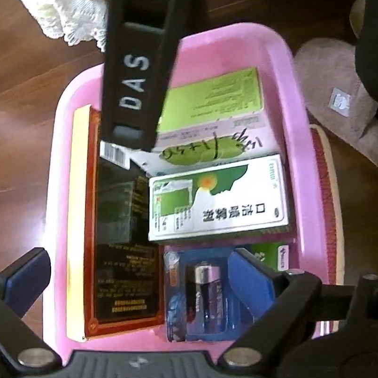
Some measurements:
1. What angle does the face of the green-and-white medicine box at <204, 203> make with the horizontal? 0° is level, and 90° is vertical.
5 deg
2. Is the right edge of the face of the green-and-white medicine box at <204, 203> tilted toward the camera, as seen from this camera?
yes
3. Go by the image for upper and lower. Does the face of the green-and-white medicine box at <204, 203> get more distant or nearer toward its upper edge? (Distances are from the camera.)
more distant
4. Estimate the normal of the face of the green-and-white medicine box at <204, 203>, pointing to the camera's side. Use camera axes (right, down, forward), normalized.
x=-0.39, y=-0.31, z=-0.87
